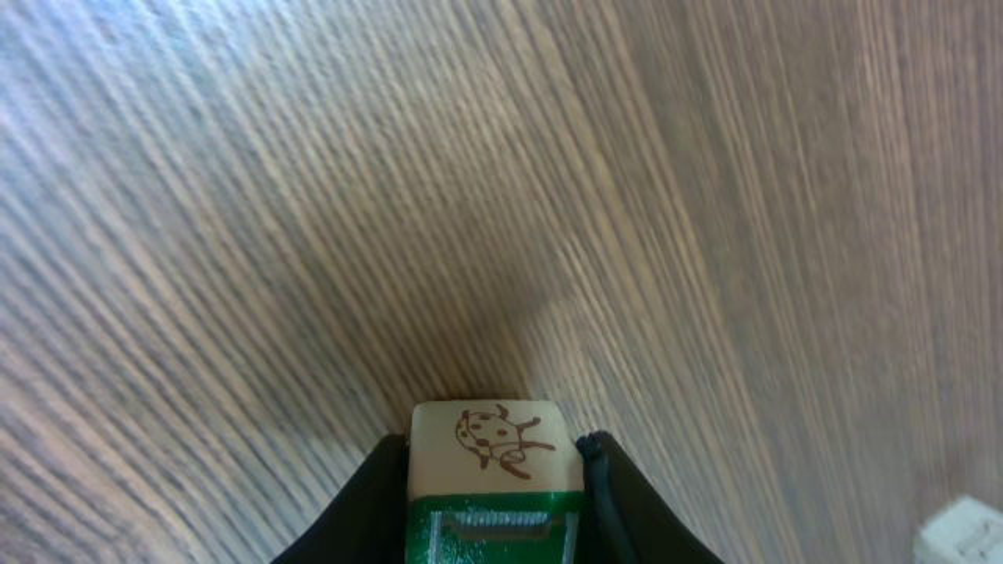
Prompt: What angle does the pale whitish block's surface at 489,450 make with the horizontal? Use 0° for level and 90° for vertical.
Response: 86 degrees

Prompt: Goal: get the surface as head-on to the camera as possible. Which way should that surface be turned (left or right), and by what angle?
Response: Turn it left by 4 degrees

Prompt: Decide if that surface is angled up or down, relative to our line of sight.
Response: Up

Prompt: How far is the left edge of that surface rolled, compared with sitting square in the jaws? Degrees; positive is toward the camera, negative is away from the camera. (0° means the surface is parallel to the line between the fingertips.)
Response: 3

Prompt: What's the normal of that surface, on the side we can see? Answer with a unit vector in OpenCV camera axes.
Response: [0.06, -0.95, -0.32]

